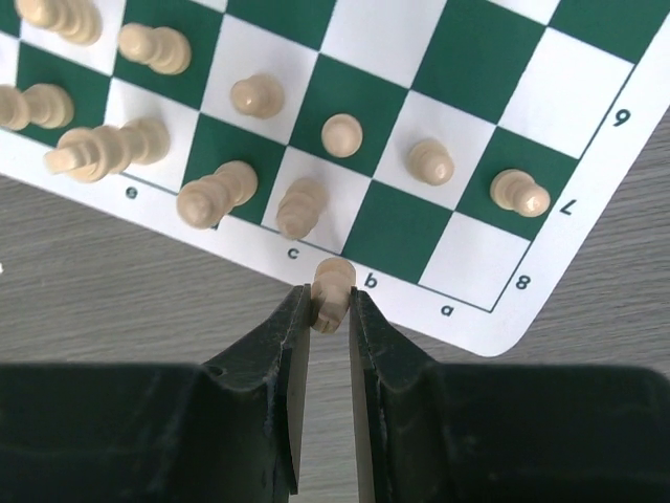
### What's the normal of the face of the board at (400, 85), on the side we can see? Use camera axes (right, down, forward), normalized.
x=-0.06, y=0.35, z=-0.94

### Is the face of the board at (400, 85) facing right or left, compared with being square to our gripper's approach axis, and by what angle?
left by 4°

